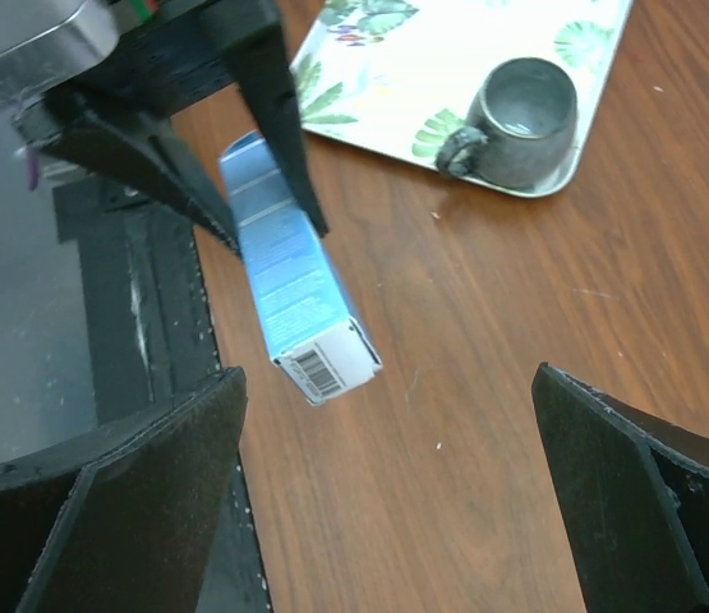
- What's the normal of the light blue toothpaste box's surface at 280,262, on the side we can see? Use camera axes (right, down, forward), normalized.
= [-0.33, -0.62, -0.72]
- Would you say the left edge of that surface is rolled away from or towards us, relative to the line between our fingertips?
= Away
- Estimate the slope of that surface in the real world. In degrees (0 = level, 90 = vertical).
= 25°
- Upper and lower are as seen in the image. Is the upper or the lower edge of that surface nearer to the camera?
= Lower
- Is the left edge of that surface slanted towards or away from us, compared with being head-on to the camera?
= Away
